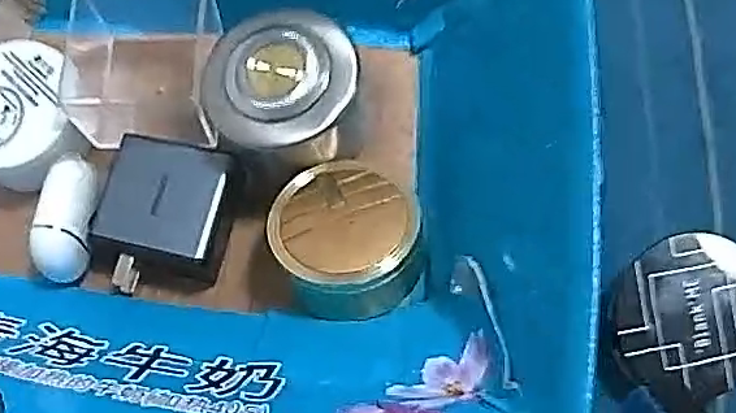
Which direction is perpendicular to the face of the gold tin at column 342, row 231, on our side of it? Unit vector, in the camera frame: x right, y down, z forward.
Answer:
[-0.11, -0.44, -0.89]
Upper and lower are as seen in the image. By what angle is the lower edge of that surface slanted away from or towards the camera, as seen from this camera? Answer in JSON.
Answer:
{"direction": "towards", "degrees": 25}
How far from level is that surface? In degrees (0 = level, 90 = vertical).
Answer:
9 deg.
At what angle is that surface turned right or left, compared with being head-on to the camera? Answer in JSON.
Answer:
{"direction": "left", "degrees": 8}
